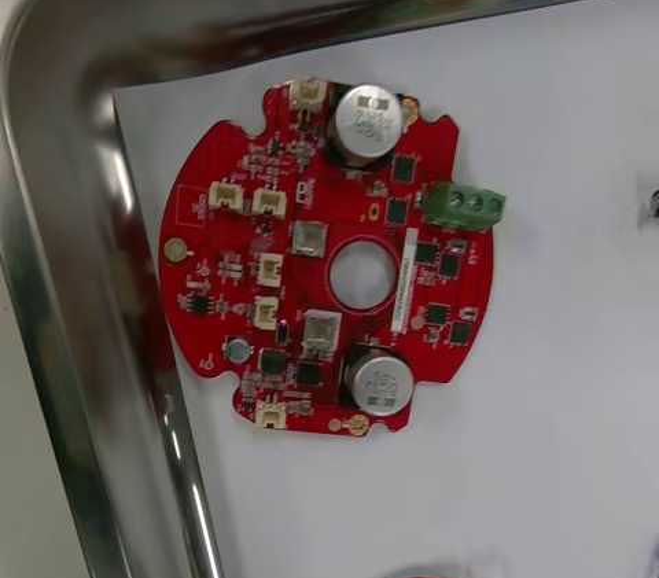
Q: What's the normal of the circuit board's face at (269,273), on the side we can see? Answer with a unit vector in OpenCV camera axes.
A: x=0.16, y=0.04, z=-0.99
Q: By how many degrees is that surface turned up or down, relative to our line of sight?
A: Down by 1°.
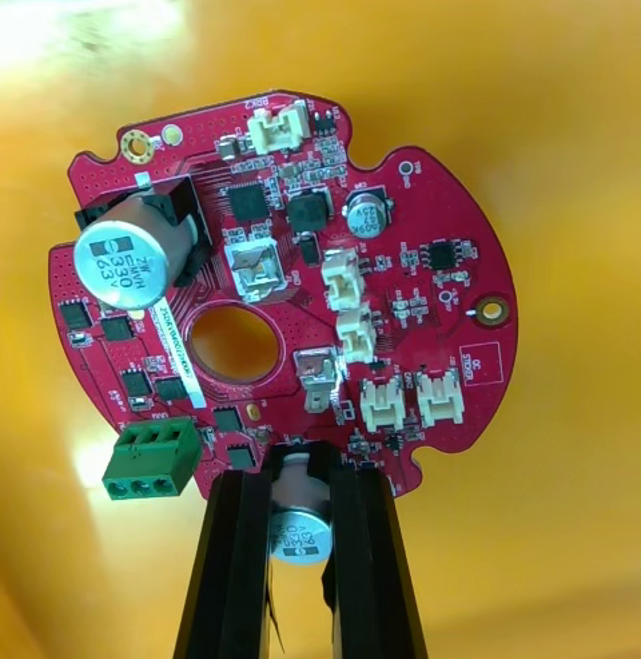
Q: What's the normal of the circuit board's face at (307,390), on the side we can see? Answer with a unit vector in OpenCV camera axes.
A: x=-0.02, y=0.46, z=-0.89
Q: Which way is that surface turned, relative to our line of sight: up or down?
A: Down.
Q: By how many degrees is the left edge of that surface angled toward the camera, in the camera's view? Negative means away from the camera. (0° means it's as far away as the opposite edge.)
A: -3
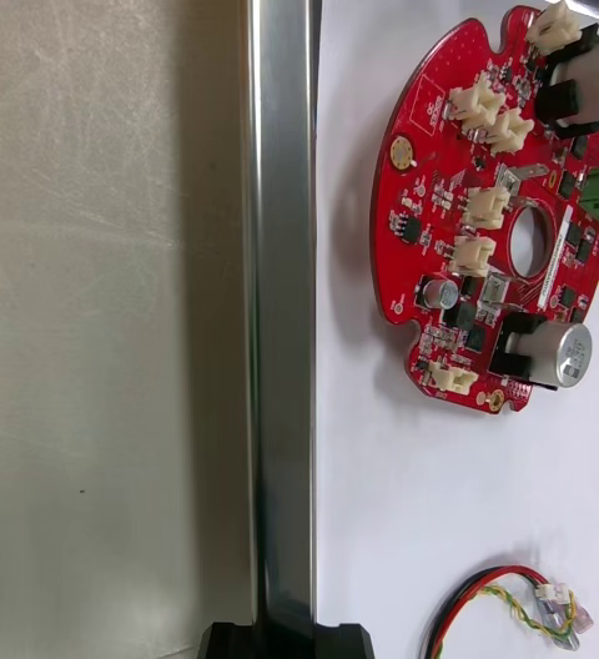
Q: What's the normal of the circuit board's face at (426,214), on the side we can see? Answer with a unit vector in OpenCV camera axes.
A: x=0.51, y=0.08, z=-0.86
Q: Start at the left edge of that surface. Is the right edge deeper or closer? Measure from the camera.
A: Deeper.
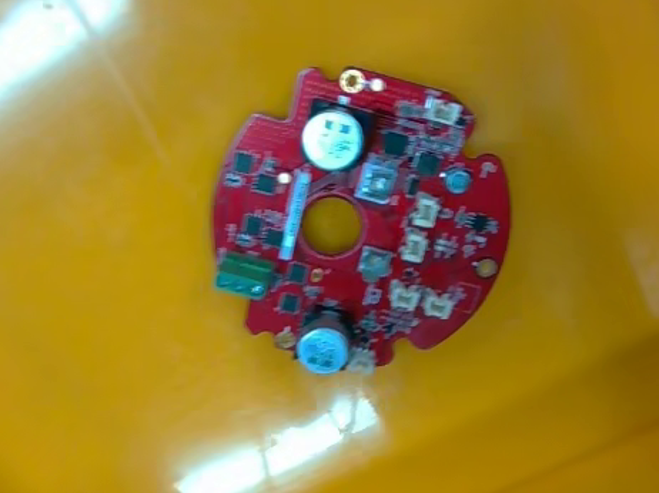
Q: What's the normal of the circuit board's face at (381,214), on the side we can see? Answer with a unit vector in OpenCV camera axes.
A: x=-0.05, y=0.30, z=-0.95
